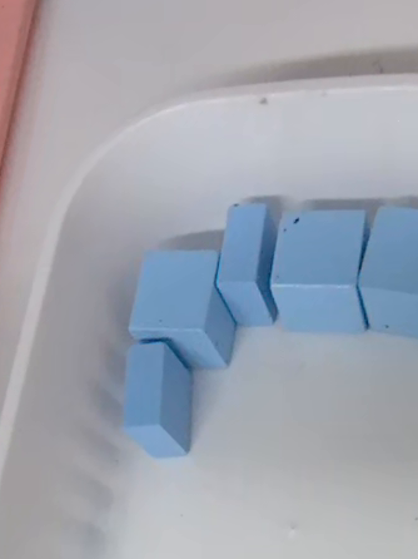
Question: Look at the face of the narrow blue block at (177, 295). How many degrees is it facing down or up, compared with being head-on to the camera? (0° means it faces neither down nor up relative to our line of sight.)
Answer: 29° up.

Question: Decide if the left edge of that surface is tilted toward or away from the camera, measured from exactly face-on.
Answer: Away from the camera.

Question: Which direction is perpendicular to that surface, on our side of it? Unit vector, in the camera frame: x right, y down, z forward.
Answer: (-0.31, -0.48, -0.82)

